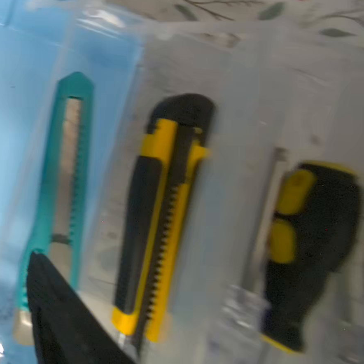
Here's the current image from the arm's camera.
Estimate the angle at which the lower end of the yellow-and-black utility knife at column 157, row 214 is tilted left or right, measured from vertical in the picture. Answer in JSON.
{"direction": "left", "degrees": 11}

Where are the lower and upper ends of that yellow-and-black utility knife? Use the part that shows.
column 131, row 349 and column 180, row 92

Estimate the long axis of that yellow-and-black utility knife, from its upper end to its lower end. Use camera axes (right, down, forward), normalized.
[-0.22, 0.98, -0.02]

